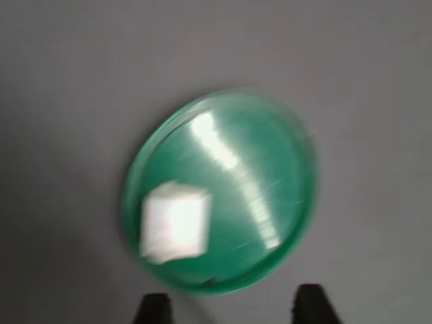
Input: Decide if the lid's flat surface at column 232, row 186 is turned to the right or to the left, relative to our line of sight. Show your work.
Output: Normal (right, down, forward): (0.32, 0.16, -0.93)
Result: Right.
